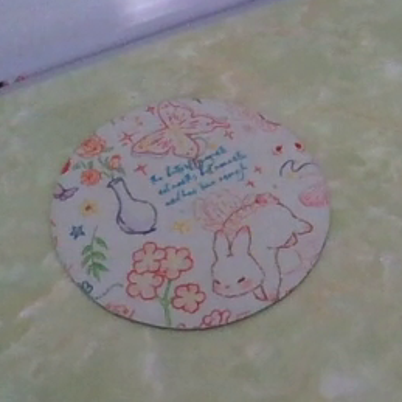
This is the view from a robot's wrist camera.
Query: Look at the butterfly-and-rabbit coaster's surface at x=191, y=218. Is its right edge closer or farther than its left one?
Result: Closer
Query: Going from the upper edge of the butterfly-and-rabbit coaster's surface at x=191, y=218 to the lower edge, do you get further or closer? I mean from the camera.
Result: Closer
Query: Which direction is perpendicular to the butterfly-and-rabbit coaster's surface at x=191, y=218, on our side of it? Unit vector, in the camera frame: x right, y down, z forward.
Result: (-0.11, -0.62, -0.77)
